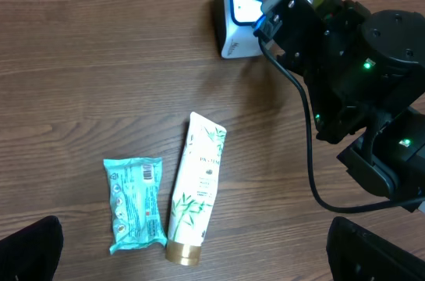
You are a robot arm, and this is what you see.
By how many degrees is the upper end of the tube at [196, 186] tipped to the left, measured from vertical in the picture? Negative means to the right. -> -11
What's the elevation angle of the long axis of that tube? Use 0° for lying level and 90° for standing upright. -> 2 deg.
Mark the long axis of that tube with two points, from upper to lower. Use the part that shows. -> [209, 115] and [181, 264]
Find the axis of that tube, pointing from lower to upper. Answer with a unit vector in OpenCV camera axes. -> (0.17, -0.95, 0.27)
